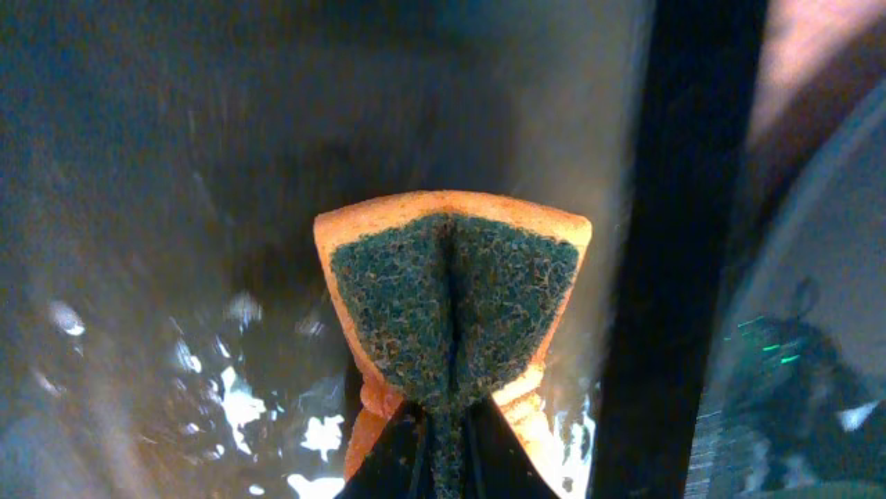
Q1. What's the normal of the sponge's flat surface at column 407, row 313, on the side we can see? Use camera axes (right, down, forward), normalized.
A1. [0.06, -0.21, -0.98]

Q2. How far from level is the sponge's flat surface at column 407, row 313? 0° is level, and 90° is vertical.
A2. 23°

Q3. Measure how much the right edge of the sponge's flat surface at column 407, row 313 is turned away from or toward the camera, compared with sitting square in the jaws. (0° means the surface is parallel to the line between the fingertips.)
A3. 4° away

